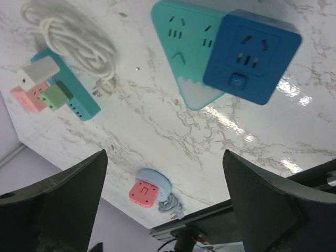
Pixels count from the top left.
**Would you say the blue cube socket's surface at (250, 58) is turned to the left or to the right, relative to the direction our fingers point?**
To the left.

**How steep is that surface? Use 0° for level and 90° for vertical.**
11 degrees.

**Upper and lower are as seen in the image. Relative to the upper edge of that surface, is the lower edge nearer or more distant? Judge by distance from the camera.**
More distant.

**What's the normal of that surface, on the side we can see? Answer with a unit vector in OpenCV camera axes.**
(-0.38, 0.50, -0.78)

